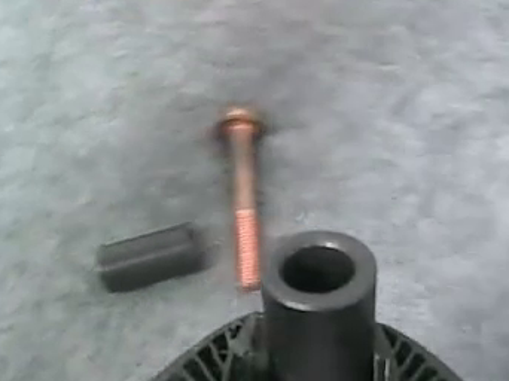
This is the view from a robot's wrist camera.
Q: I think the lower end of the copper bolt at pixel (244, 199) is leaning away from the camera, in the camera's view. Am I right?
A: No.
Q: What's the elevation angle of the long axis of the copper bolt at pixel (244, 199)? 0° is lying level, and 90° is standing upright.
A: 3 degrees.
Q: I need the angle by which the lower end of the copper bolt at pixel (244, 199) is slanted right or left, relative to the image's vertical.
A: 4 degrees right.
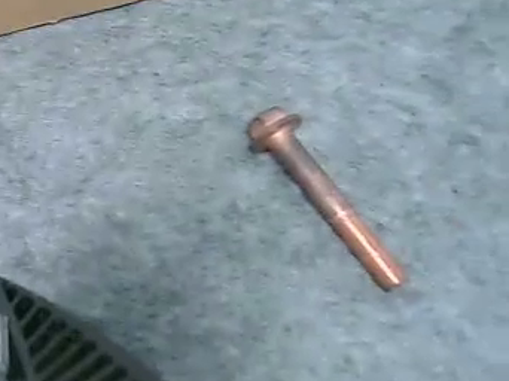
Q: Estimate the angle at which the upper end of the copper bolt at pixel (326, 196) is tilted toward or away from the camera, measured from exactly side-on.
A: 11 degrees away from the camera.
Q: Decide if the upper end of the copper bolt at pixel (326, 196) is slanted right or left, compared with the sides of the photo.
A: Left.
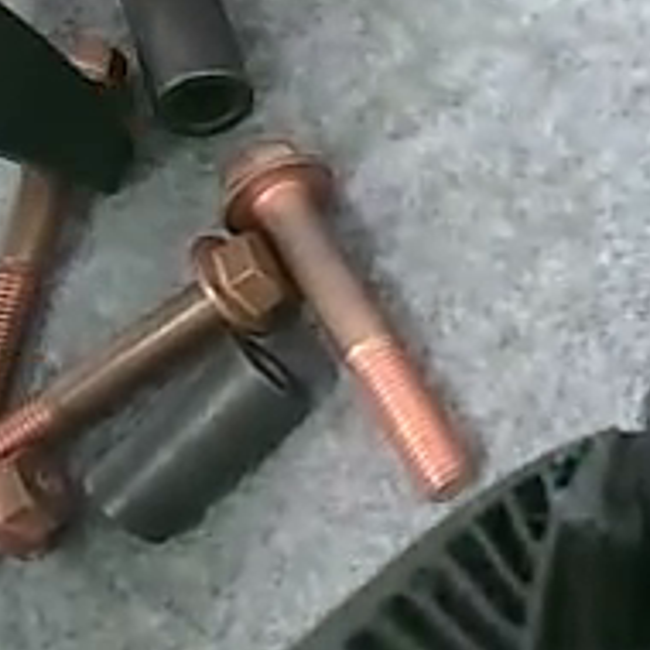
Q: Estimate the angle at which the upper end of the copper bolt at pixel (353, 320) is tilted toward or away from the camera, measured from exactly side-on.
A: 31 degrees away from the camera.
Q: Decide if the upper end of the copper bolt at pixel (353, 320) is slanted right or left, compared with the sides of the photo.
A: Left.
